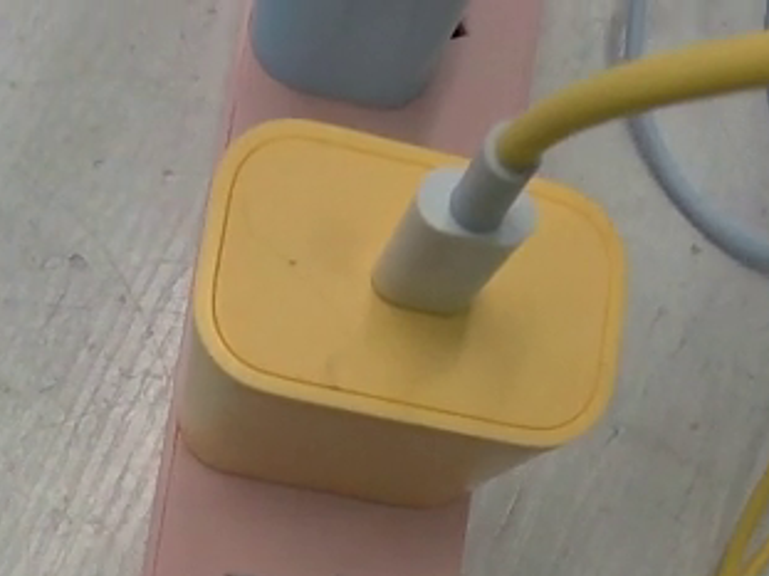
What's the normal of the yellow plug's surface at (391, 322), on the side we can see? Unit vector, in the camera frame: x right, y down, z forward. (0.19, -0.32, -0.93)
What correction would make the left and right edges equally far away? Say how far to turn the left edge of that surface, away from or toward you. turn it away from me by 12°
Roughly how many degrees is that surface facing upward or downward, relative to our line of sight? up by 17°
